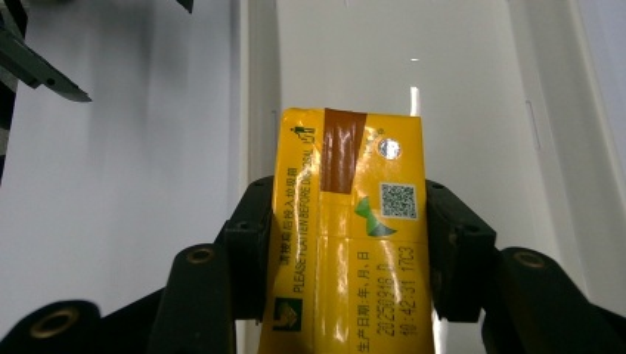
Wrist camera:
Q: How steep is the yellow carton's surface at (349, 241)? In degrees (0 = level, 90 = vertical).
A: 5°.
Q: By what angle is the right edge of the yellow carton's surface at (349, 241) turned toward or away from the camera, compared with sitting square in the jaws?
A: 0°.
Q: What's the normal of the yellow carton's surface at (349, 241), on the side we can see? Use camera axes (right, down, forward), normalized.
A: [0.01, -0.32, -0.95]
